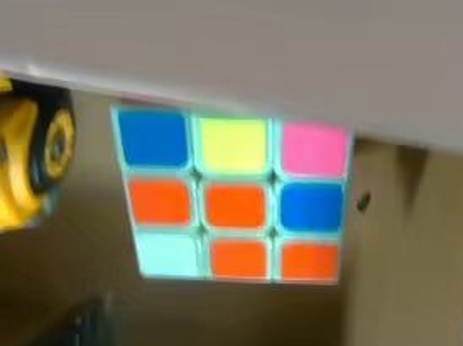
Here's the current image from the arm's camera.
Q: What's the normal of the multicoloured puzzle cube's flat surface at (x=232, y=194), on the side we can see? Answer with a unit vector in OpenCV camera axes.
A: [-0.10, 0.61, -0.79]
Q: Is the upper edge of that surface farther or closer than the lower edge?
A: closer
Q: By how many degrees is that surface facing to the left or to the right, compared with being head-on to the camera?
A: 7 deg to the left
